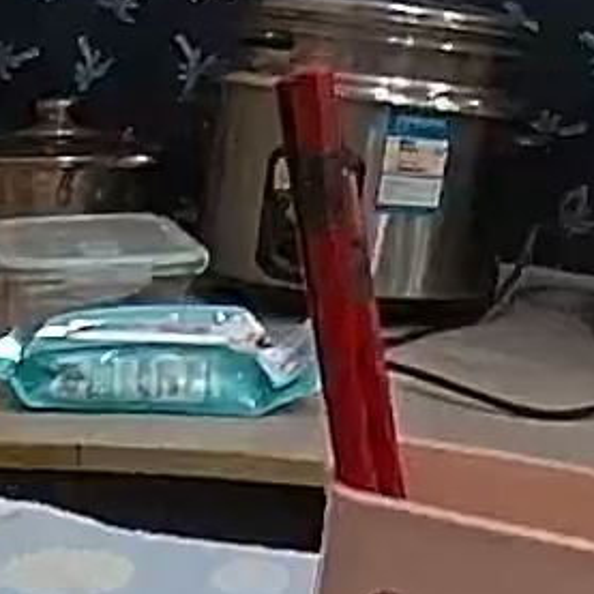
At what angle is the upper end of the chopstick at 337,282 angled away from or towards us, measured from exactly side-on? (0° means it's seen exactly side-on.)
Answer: 14 degrees towards us
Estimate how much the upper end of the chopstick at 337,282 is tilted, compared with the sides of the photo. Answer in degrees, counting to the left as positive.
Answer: 9
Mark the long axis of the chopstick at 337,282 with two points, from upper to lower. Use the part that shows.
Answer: 304,66 and 372,501
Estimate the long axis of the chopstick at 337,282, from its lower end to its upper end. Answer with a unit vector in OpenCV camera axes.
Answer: [-0.17, -0.96, -0.24]
